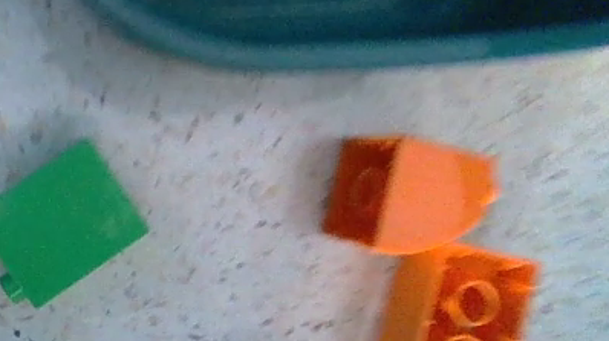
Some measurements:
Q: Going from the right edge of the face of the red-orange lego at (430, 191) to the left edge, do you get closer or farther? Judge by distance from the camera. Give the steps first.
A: Normal (right, down, forward): (0.40, 0.04, -0.92)
Result: Closer.
